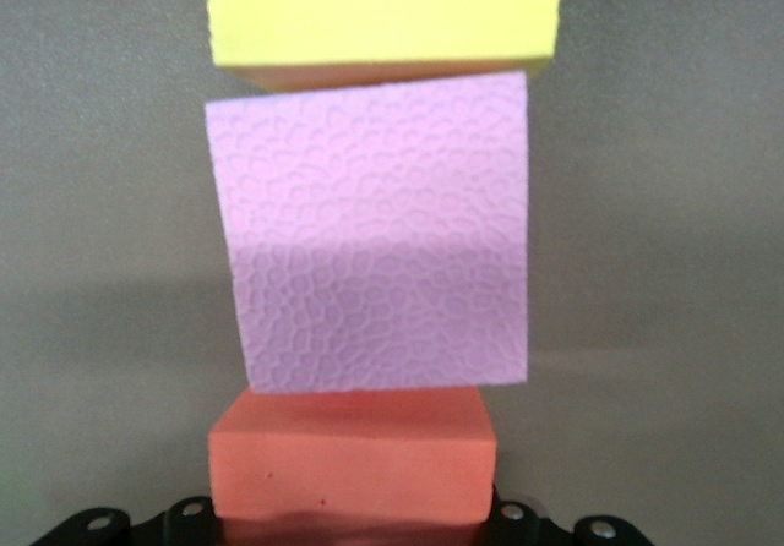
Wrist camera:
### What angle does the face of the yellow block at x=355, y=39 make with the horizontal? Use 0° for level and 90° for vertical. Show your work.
Normal (right, down, forward): x=-0.07, y=0.26, z=-0.96
Up: x=-0.08, y=0.21, z=-0.97
Result: 3 degrees

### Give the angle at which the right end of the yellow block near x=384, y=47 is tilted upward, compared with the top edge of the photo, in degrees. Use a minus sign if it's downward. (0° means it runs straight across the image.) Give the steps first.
Ends: right x=555, y=45; left x=212, y=50
Result: 1

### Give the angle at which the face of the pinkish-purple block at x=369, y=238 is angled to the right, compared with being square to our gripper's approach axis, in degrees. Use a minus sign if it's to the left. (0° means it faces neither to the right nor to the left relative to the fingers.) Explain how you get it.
Normal (right, down, forward): x=-0.05, y=0.21, z=-0.98
Fingers: x=0.01, y=-0.03, z=1.00
Result: -3

